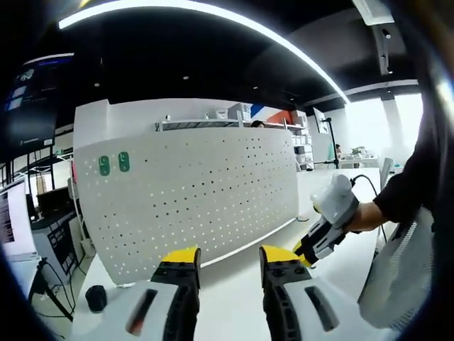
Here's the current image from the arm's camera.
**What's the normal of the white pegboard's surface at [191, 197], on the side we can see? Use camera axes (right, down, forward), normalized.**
x=0.49, y=-0.03, z=-0.87

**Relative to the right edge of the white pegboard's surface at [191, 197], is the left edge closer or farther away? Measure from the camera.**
closer

